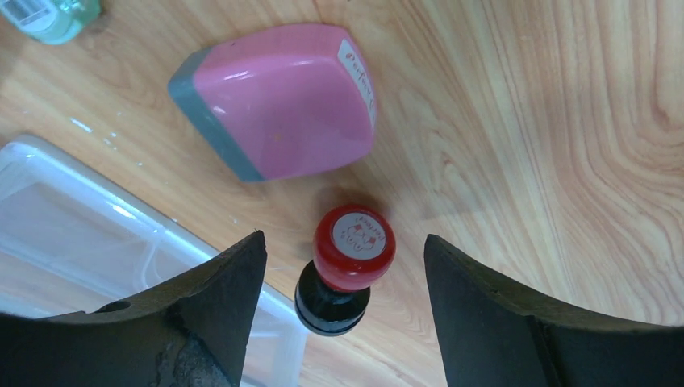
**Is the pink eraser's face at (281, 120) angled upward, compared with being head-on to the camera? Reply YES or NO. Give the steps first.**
Normal (right, down, forward): x=-0.14, y=0.76, z=-0.64
Result: NO

